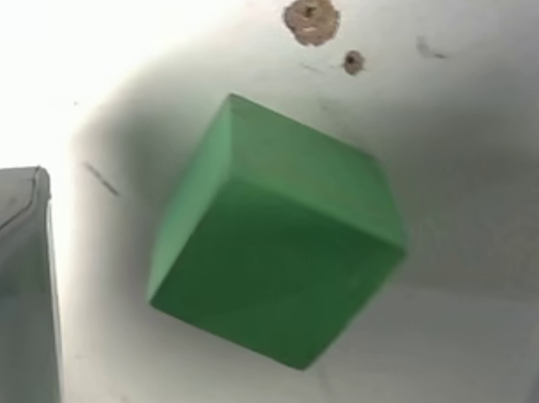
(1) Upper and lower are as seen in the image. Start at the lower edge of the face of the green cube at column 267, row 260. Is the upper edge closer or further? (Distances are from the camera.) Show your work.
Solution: Normal (right, down, forward): [0.04, 0.46, -0.89]
Result: Closer
